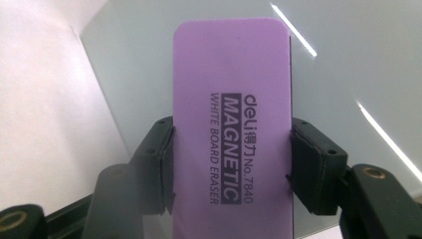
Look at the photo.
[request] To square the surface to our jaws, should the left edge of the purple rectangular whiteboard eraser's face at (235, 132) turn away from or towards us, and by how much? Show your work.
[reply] Normal (right, down, forward): x=-0.06, y=-0.05, z=-1.00
Line between the fingertips: x=1.00, y=0.01, z=0.01
Result: Turn it towards us by 4°.
